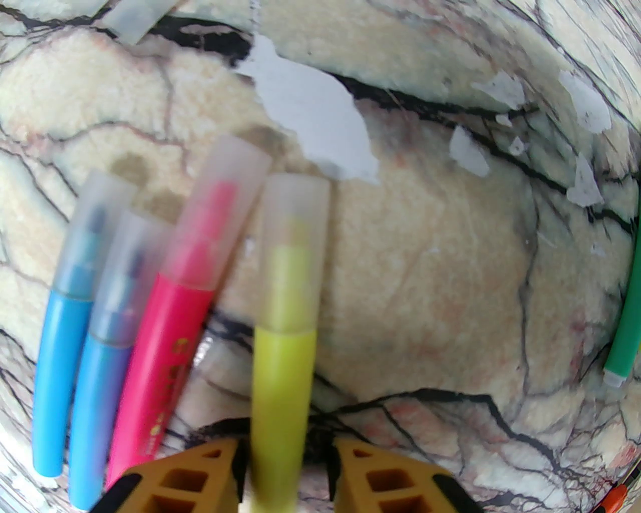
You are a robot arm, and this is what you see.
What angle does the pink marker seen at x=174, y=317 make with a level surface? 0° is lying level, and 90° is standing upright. 4 degrees
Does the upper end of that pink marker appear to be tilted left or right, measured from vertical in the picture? Right
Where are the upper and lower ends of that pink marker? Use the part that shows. x=243, y=140 and x=127, y=493
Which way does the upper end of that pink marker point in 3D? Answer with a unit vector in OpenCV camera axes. (0.38, -0.92, -0.01)
